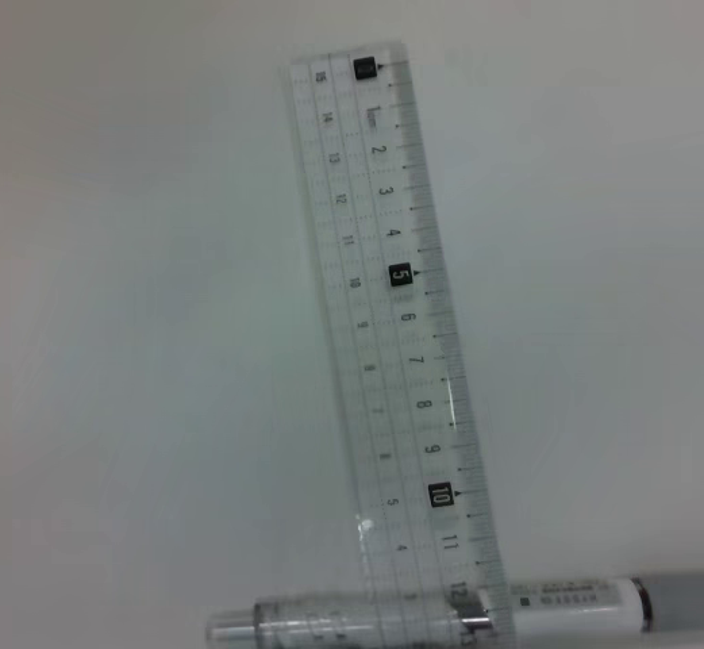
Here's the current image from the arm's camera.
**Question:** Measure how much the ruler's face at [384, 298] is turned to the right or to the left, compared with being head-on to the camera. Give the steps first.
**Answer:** Normal (right, down, forward): [0.08, -0.08, -0.99]
Result: To the right by 7°.

